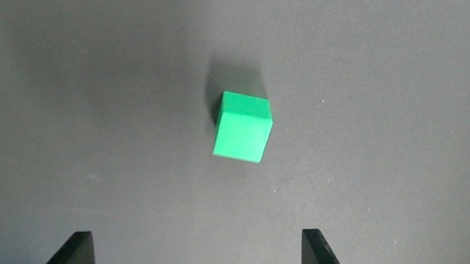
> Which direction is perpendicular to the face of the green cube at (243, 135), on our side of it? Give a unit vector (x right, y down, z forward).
[0.01, 0.46, -0.89]
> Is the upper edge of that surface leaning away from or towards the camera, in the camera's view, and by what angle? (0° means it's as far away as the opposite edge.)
towards by 28°
